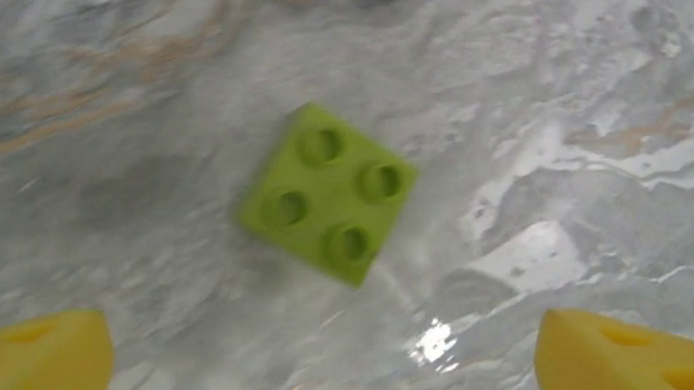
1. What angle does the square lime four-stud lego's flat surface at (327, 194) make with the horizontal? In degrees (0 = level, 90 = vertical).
2°
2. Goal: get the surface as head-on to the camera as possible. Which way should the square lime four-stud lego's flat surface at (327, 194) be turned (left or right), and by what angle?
turn it left by 15°
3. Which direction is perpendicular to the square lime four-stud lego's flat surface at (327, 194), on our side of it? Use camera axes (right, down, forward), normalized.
x=0.29, y=-0.01, z=-0.96
